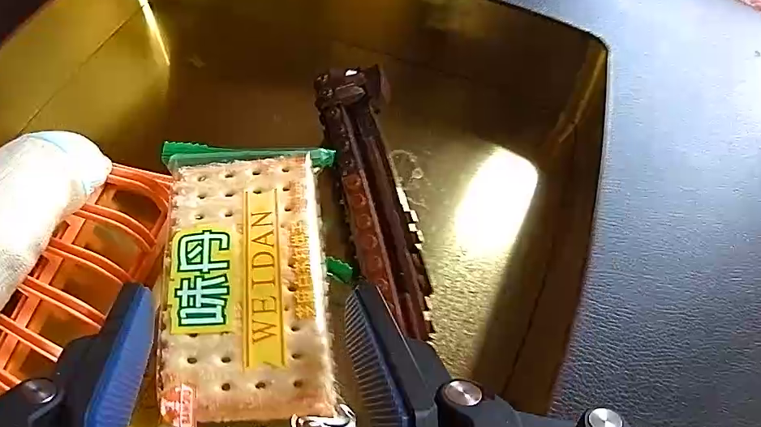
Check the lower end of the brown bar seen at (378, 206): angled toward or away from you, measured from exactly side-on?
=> toward me
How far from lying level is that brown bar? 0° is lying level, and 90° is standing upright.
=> 6 deg
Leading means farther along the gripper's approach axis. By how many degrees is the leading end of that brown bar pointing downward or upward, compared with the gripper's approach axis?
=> 43 deg upward
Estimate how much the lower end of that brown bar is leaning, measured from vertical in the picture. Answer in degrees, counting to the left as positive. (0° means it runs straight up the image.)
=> -17
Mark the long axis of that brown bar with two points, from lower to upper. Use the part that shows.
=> (416, 344) and (334, 69)
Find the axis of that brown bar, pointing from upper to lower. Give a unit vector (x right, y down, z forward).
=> [0.27, 0.88, -0.39]
